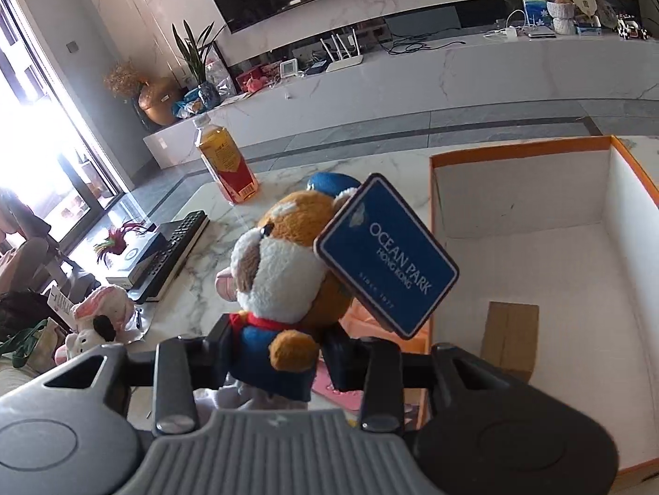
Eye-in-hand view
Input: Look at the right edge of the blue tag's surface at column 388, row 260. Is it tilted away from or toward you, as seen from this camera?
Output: away from me
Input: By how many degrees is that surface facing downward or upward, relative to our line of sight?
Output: 9 degrees downward
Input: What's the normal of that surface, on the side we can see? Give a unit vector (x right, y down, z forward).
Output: x=0.32, y=0.10, z=-0.94
